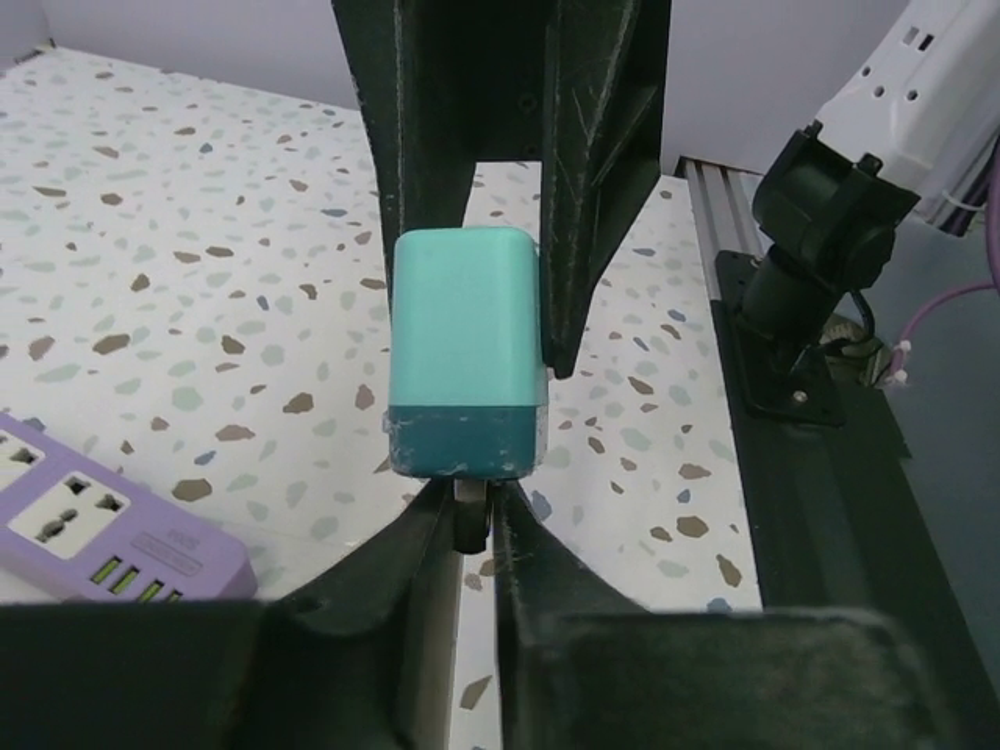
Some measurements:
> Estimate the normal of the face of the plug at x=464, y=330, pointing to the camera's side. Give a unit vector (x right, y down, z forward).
[-0.02, -0.12, -0.99]
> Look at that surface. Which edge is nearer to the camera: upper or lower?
Lower.
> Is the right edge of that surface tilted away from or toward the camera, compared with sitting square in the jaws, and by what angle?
Toward by 1 degree.
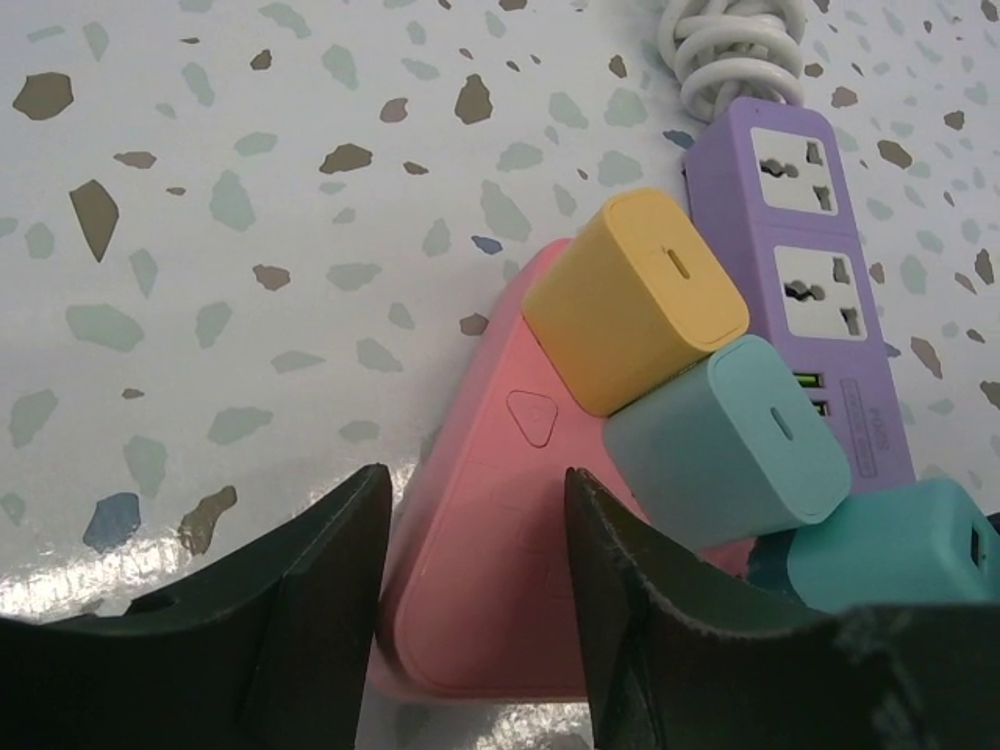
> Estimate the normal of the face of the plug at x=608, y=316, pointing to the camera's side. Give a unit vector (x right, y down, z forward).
[-0.71, 0.31, -0.63]
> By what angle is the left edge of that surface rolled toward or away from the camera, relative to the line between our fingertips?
Away by 45 degrees.
